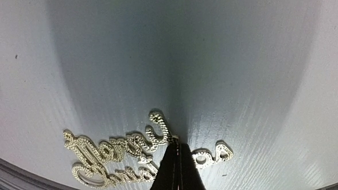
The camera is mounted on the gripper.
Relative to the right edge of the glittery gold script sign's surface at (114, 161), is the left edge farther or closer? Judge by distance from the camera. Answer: Farther.
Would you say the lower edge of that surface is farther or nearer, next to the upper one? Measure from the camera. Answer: Farther.
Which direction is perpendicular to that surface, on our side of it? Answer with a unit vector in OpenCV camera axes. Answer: [-0.08, 0.61, -0.79]
